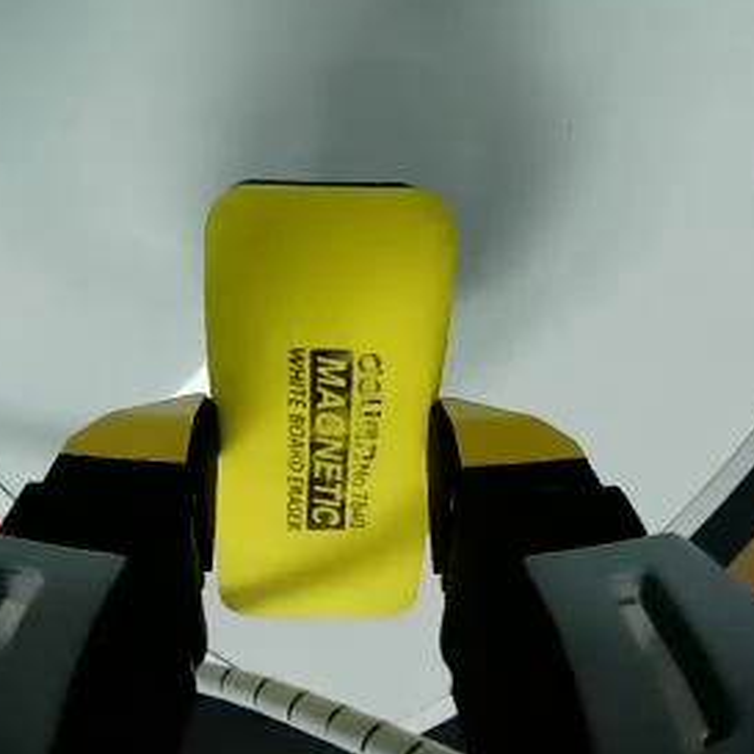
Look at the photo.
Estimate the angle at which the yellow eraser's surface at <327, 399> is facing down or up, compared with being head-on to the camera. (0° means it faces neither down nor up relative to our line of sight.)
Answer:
down by 24°
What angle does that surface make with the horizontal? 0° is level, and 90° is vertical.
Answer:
1°
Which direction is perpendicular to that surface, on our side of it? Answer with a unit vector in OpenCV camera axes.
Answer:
x=0.09, y=0.37, z=-0.93
